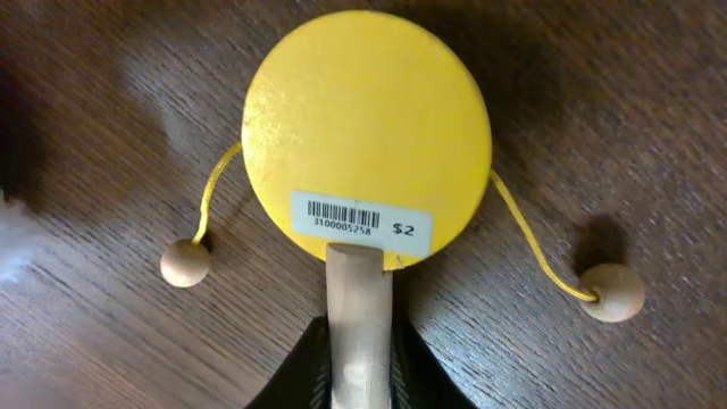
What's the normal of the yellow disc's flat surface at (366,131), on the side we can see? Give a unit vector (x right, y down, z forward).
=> [-0.23, 0.31, -0.92]
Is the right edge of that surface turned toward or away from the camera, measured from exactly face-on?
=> Toward.
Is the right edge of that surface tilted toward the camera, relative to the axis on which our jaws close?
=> Yes.
